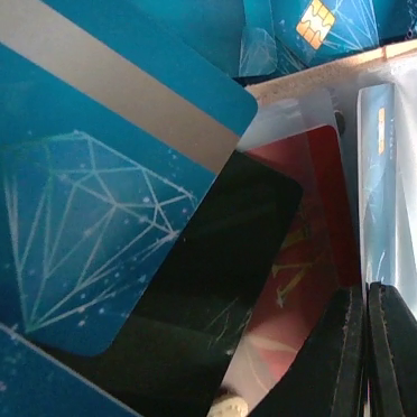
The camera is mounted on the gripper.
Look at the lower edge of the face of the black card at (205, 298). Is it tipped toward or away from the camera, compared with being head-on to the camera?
away

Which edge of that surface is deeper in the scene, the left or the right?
right

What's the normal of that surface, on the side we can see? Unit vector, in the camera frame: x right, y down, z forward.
x=0.49, y=0.16, z=-0.86

